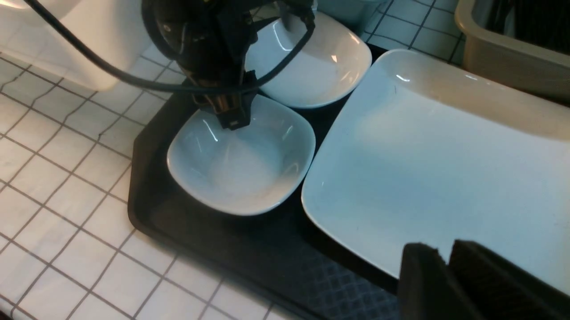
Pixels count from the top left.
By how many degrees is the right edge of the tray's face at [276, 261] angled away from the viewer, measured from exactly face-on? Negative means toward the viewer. -3
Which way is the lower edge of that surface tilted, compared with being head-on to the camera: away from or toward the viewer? Toward the viewer.
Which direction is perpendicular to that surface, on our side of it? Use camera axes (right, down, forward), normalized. [-0.03, -0.49, -0.87]
